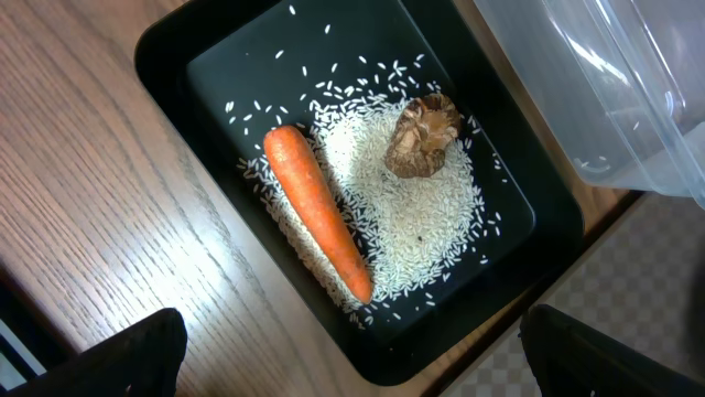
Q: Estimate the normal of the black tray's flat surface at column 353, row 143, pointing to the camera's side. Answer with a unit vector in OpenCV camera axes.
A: x=0.11, y=0.05, z=-0.99
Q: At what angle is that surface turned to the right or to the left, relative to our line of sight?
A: 6 degrees to the right
